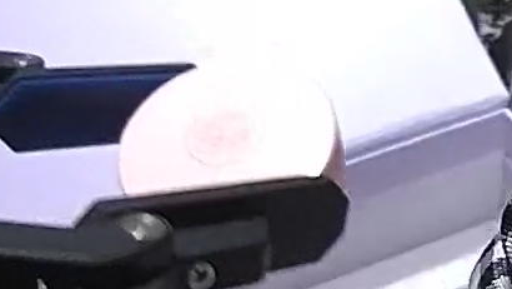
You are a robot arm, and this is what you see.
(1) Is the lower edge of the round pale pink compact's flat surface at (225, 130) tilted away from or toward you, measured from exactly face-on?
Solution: Toward me.
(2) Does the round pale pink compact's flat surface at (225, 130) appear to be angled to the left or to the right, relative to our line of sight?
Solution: To the left.
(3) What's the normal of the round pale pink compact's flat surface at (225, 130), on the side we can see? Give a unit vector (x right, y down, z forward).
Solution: x=-0.22, y=-0.64, z=-0.73
